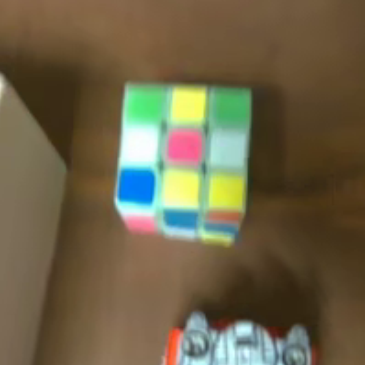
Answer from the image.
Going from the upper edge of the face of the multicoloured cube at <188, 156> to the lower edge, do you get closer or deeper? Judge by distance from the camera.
Closer
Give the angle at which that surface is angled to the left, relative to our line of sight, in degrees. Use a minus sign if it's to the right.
2
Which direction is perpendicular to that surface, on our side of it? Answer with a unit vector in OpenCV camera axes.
x=-0.04, y=-0.31, z=-0.95
